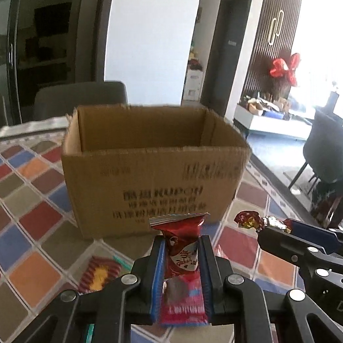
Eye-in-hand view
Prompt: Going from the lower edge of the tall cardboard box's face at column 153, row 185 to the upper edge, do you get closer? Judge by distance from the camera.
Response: yes

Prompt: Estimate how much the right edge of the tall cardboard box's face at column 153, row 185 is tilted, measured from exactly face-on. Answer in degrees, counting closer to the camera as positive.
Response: -15

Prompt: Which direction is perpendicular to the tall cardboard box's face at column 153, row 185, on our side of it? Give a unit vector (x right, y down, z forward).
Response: (0.25, 0.61, -0.75)

